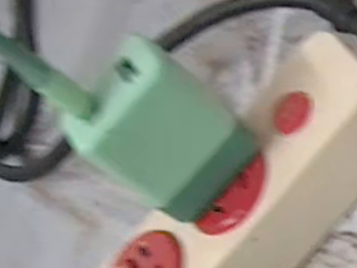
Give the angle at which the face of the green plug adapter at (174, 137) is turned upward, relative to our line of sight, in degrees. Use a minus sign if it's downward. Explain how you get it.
Normal (right, down, forward): (0.30, 0.45, -0.85)
Result: -28

